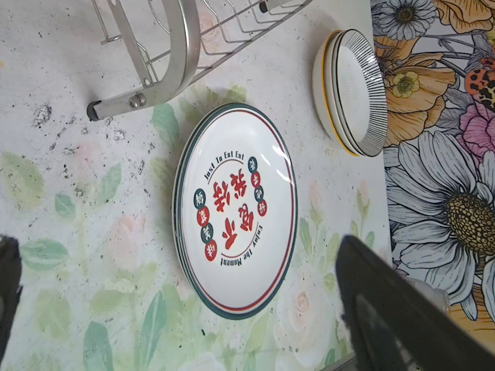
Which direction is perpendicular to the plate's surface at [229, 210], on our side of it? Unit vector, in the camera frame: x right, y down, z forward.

(0.78, 0.04, -0.63)

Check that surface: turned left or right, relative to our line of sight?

right

